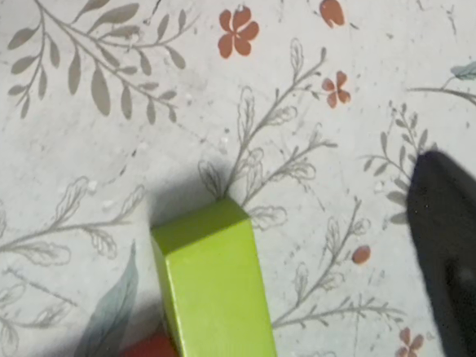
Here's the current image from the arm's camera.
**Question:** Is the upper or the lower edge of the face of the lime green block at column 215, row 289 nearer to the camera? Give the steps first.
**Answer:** Normal (right, down, forward): (0.43, 0.35, -0.83)
Result: Upper

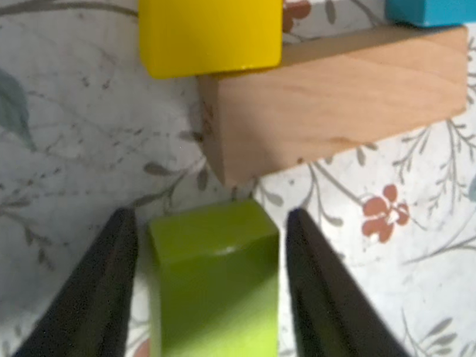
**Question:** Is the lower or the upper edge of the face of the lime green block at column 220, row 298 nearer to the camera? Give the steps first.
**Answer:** Normal (right, down, forward): (0.38, 0.45, -0.81)
Result: Upper

